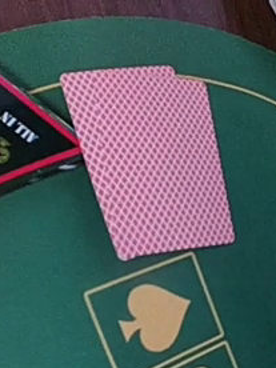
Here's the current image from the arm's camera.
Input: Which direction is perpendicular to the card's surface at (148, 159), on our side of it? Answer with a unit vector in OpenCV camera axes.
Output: [0.44, -0.32, -0.84]
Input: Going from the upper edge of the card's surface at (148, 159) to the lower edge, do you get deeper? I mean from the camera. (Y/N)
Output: N
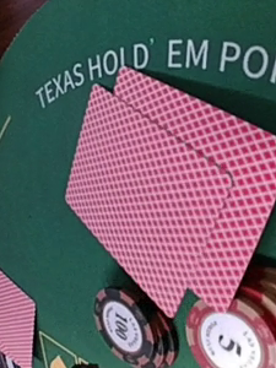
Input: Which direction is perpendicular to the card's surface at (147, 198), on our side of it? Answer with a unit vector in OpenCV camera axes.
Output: [-0.77, 0.06, -0.64]
